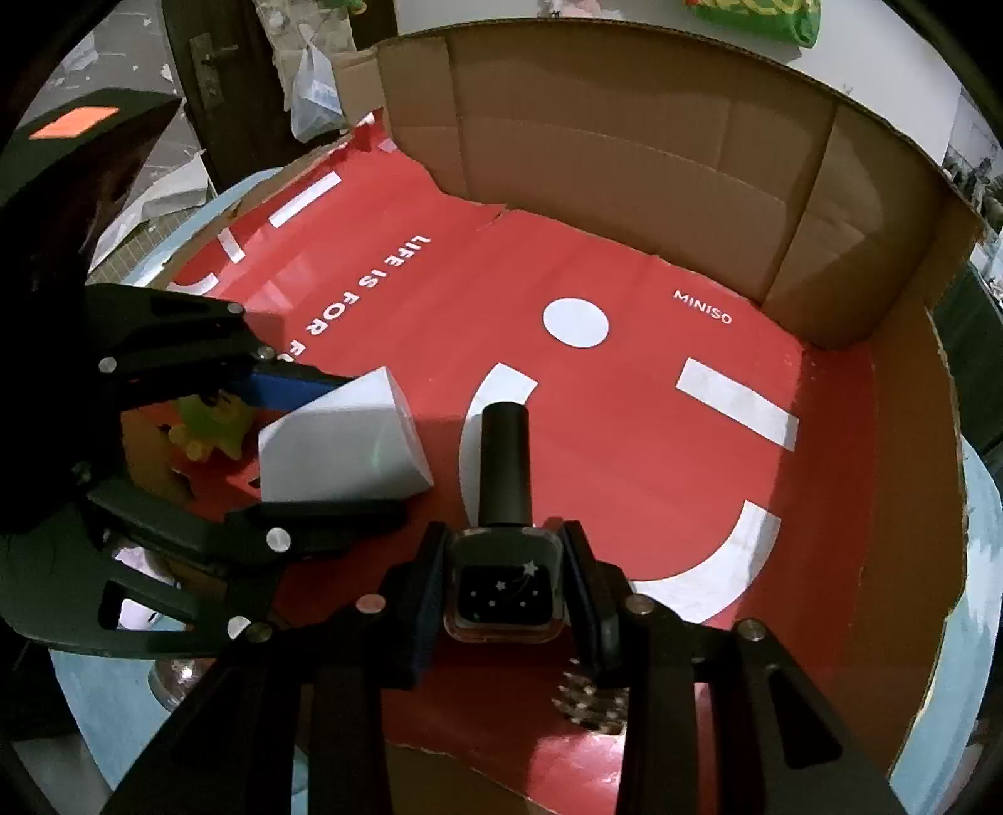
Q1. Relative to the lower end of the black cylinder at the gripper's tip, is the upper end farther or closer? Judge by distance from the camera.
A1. farther

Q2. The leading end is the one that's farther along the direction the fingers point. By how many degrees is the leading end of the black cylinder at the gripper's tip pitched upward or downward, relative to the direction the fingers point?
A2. up by 45°

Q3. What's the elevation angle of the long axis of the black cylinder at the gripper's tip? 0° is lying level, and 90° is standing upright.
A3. 1°

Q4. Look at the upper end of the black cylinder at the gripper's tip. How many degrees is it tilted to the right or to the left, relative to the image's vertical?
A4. right by 1°

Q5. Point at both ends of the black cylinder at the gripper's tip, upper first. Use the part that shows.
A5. [506, 402] and [503, 526]

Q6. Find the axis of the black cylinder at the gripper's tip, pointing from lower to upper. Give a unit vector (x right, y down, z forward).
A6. [0.02, -0.83, 0.56]

